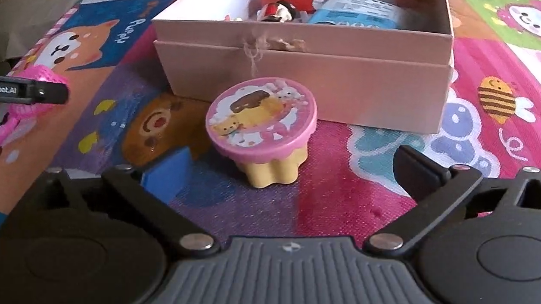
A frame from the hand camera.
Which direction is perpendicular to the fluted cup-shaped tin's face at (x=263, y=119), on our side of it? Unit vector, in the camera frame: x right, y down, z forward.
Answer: x=-0.09, y=-0.60, z=-0.80
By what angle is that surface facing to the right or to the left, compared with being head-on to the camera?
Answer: 8° to the left
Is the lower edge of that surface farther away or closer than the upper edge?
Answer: Closer
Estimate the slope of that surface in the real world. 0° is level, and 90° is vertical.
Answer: 6°
